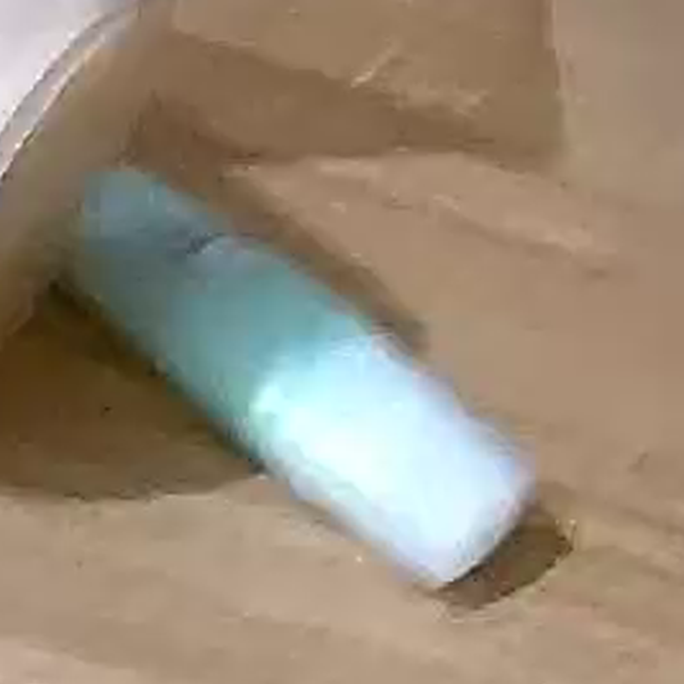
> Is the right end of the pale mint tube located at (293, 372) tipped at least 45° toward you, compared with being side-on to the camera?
Nope
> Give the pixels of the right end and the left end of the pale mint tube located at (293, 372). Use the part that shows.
(496, 551) and (80, 201)
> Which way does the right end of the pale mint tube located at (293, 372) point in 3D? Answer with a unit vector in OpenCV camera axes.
(0.75, 0.57, -0.33)
